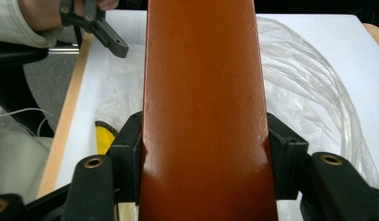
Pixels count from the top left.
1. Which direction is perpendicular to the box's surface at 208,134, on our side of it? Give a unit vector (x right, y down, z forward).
(0.08, -0.24, -0.97)
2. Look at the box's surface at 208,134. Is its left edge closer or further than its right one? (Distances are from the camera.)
closer
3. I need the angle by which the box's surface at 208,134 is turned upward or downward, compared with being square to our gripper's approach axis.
32 deg upward
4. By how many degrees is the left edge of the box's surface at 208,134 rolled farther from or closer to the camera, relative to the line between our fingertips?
2 deg closer to the camera
